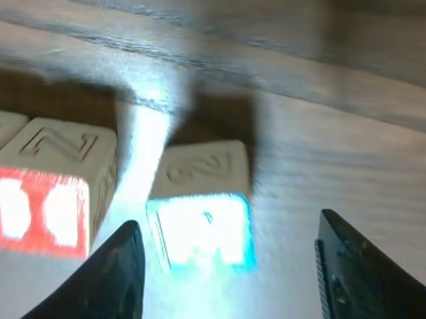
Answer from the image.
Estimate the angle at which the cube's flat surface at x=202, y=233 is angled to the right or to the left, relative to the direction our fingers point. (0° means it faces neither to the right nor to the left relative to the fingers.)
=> 2 deg to the left.
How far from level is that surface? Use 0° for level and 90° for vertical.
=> 3 deg.
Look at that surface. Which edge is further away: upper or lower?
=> The lower edge.
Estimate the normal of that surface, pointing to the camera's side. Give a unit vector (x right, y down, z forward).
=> [-0.06, 0.50, -0.86]
